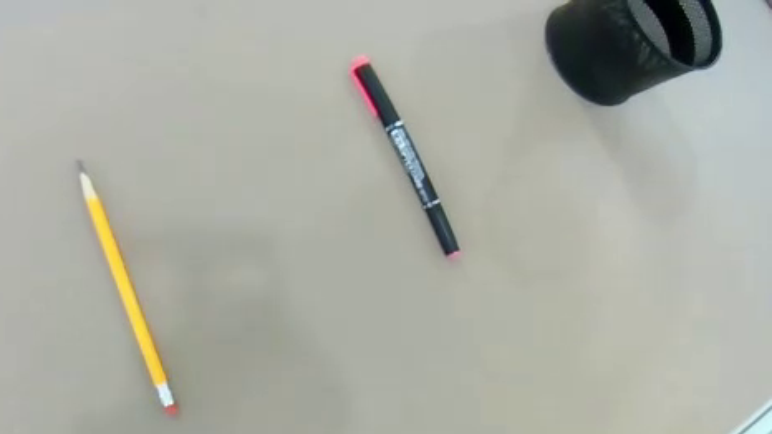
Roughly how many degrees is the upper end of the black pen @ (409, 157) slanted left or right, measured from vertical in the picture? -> Left by 26°
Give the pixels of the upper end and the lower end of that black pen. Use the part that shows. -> (356, 58) and (455, 257)
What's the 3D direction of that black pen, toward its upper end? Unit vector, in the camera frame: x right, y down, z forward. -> (-0.42, -0.91, 0.01)
